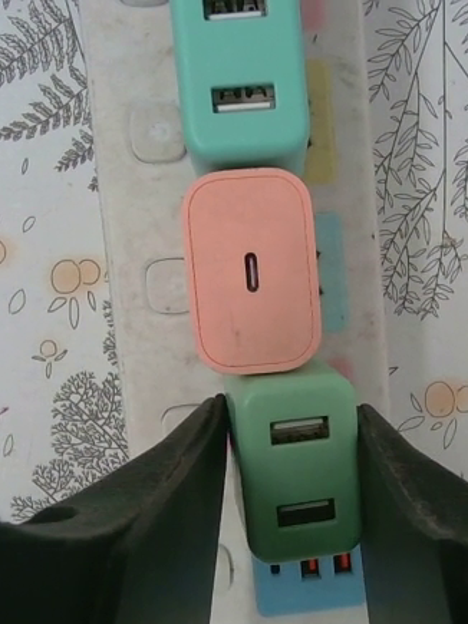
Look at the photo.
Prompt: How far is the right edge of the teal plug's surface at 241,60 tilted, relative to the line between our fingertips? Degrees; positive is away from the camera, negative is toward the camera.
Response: 4

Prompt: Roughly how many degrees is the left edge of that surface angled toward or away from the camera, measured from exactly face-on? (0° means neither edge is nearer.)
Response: 2 degrees away.

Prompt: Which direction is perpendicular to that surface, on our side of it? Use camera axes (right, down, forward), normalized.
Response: (-0.05, 0.04, -1.00)

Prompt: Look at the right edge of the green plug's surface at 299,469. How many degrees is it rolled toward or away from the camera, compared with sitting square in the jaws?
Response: 5 degrees away.

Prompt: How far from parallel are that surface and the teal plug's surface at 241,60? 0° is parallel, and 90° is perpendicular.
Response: 2 degrees.

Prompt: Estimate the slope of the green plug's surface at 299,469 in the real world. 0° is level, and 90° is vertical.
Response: 1 degree.

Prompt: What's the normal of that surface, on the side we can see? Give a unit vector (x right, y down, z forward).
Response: (-0.02, 0.05, -1.00)

